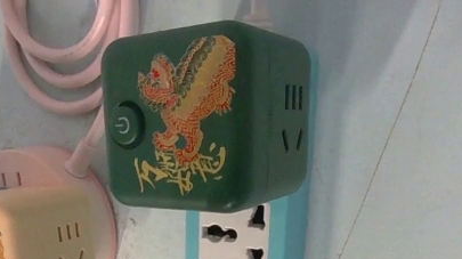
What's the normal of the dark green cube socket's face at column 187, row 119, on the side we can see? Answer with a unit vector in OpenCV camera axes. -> (-0.46, 0.01, -0.89)
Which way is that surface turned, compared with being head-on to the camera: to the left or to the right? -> left
